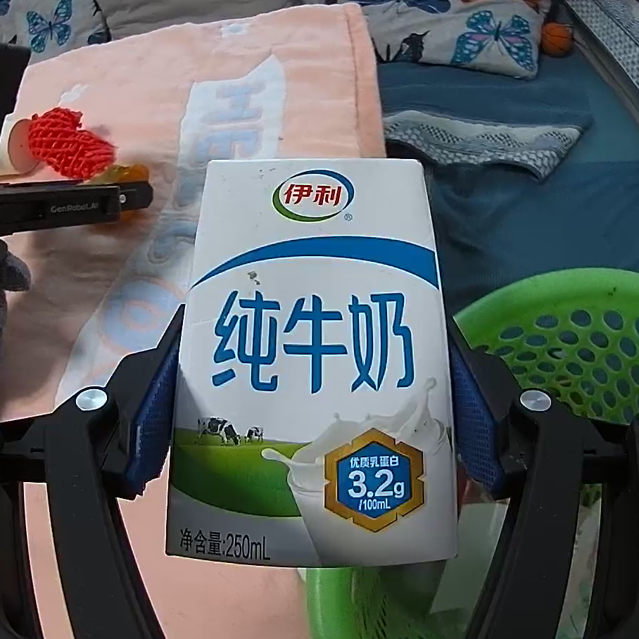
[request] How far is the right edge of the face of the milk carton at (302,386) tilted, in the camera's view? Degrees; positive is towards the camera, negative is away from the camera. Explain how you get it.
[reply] Normal (right, down, forward): x=-0.01, y=-0.33, z=-0.94
Result: 3
